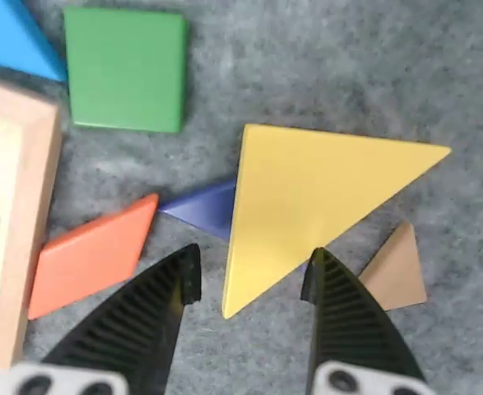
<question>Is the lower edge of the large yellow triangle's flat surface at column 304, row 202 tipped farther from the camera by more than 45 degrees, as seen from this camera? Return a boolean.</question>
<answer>false</answer>
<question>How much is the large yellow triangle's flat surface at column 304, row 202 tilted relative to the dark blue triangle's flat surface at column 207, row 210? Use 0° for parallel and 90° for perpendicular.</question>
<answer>3 degrees</answer>
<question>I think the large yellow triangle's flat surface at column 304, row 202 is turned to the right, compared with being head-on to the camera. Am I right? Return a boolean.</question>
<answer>true</answer>
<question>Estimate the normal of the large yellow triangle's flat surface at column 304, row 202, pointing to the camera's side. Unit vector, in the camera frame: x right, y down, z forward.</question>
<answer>[0.07, 0.35, -0.93]</answer>
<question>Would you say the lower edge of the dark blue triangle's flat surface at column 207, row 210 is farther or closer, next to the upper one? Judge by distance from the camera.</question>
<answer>farther</answer>
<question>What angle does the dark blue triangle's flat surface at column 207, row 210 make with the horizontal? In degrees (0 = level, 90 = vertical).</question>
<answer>1 degree</answer>
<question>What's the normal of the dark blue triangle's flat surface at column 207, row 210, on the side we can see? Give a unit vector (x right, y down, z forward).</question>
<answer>[0.04, 0.39, -0.92]</answer>
